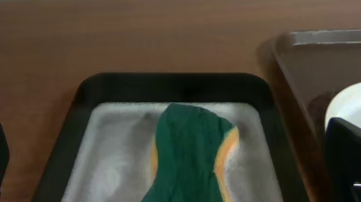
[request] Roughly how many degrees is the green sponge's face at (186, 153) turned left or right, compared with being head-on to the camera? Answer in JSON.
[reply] {"direction": "left", "degrees": 5}
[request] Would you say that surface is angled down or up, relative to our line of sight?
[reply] up
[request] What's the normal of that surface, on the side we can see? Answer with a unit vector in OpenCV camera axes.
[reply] (-0.09, -0.70, -0.71)
